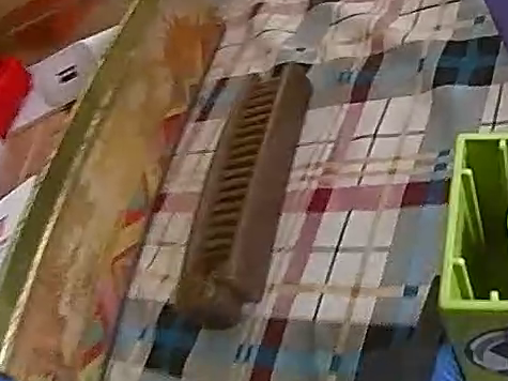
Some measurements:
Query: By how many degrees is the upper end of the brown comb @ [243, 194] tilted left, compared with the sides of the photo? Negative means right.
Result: -16
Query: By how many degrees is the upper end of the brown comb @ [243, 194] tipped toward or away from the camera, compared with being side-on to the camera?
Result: Away from the camera by 36°
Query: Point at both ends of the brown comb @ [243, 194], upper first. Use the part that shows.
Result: [286, 58] and [208, 332]
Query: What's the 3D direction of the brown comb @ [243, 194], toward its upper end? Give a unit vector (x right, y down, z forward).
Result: (0.24, -0.79, 0.57)
